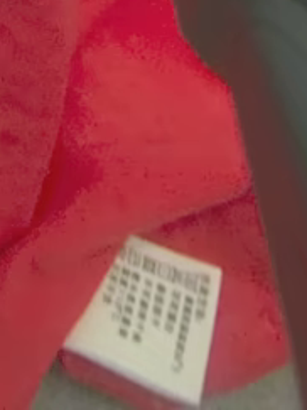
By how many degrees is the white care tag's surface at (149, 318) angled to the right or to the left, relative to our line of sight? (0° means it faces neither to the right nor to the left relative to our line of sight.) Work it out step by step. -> Normal (right, down, forward): x=0.30, y=-0.19, z=-0.93
Result: To the right by 17°.
